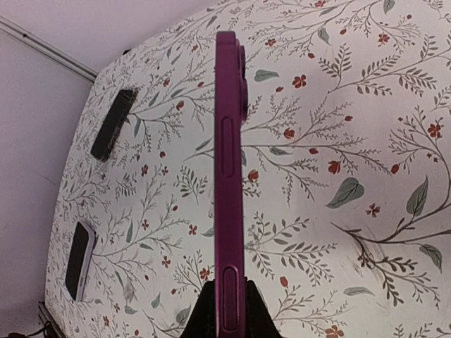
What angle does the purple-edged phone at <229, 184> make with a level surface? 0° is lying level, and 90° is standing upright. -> 7 deg
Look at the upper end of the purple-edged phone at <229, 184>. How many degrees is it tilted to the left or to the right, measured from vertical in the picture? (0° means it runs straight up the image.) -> 0 deg
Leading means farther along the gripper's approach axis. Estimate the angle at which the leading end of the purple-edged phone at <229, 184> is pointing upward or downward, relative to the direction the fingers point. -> up by 52 deg
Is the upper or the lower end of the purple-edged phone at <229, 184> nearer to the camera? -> lower
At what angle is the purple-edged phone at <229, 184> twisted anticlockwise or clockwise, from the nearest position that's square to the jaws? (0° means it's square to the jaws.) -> clockwise by 2 deg
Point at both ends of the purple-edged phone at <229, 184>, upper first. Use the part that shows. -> <228, 31> and <228, 337>
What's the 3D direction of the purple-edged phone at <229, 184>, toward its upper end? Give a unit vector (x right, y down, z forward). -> x=0.00, y=-0.98, z=0.21
